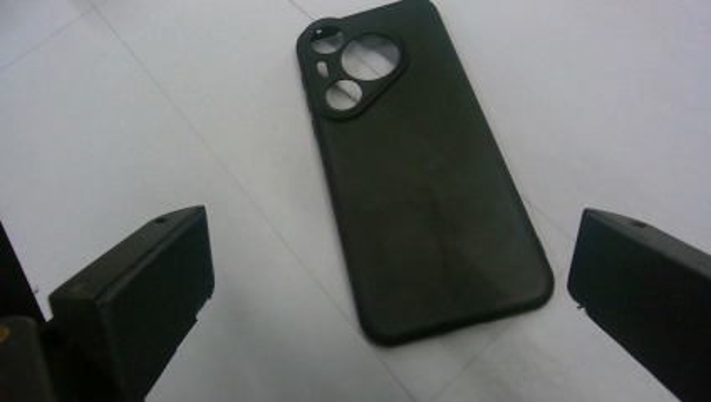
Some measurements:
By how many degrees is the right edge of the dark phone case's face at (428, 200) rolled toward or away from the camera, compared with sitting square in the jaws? toward by 7°
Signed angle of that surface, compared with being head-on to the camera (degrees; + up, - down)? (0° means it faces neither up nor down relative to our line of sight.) 18
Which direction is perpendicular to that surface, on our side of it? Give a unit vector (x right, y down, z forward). x=-0.11, y=-0.30, z=-0.95
